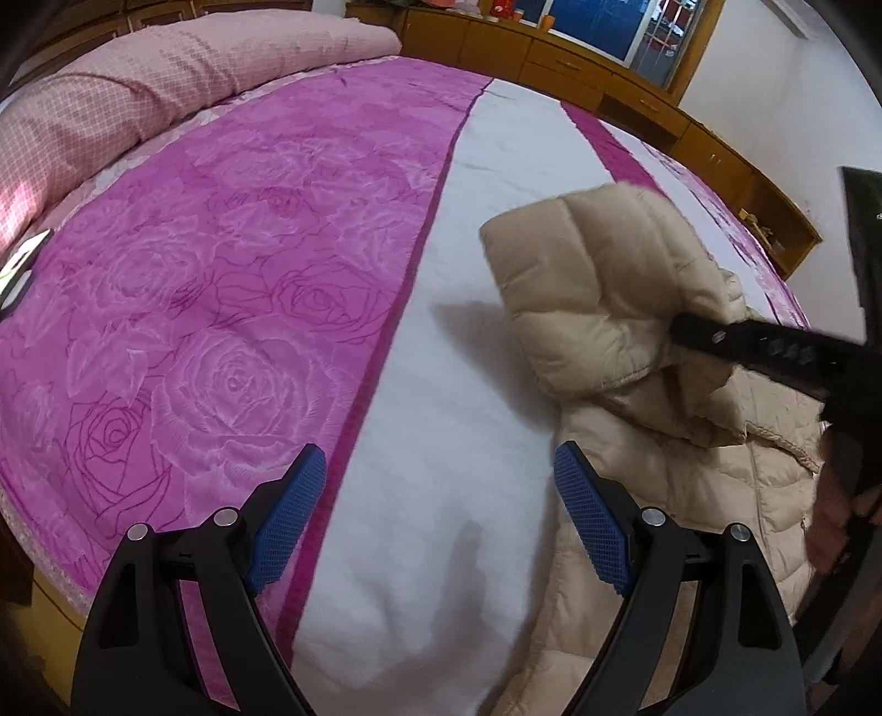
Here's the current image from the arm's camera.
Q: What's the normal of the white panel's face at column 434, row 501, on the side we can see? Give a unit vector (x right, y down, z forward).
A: [0.25, -0.57, -0.78]
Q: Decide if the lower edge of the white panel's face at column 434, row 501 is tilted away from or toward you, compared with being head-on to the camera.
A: toward
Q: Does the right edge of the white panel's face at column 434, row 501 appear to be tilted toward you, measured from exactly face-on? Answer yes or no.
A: no
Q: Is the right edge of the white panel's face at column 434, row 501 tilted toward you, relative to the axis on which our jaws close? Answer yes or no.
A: no
